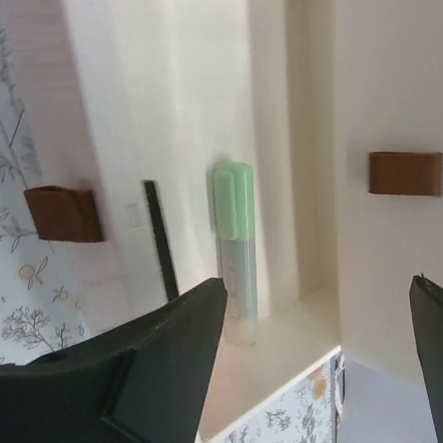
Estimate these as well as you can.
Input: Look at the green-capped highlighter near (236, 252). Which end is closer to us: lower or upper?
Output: The upper end
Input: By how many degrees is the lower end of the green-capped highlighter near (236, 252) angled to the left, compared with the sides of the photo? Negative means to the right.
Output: -7
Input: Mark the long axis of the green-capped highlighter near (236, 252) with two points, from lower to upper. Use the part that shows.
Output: (247, 343) and (226, 161)
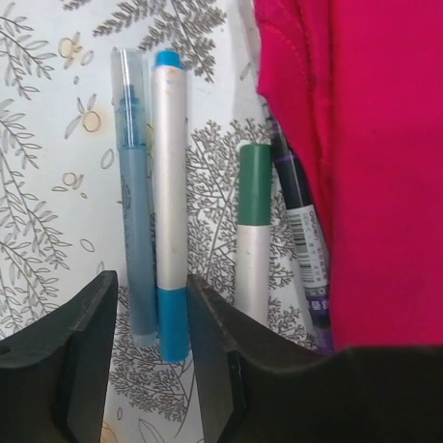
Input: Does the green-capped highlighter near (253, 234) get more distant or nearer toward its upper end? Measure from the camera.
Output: Nearer
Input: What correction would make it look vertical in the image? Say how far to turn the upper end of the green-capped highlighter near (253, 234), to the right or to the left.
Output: Turn it 2° to the left
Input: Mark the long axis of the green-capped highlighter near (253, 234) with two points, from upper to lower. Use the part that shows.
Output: (256, 144) and (250, 324)
